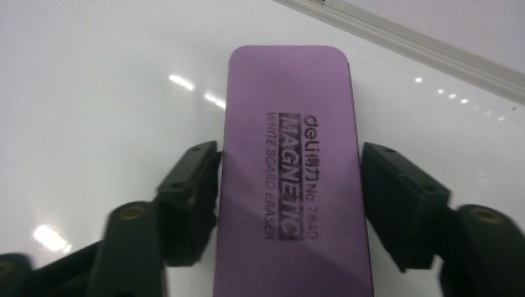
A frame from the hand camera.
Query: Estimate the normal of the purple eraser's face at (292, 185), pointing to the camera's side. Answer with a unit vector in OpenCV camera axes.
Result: (-0.02, -0.29, -0.96)
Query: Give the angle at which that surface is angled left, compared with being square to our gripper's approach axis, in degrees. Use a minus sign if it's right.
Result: 2
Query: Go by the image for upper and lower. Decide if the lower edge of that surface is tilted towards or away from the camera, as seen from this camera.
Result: towards the camera
